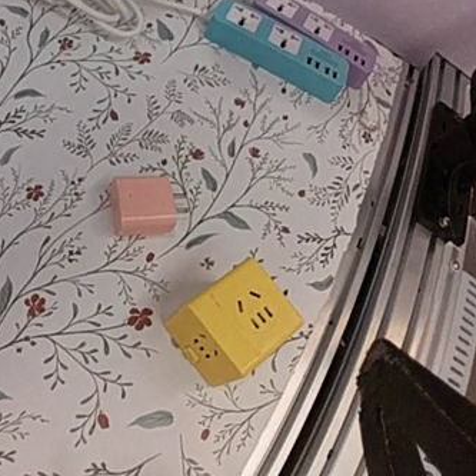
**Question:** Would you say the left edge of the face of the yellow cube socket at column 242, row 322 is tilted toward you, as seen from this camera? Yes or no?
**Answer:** Yes.

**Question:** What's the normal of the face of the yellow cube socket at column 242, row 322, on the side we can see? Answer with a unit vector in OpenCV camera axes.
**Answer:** [0.37, -0.38, -0.85]

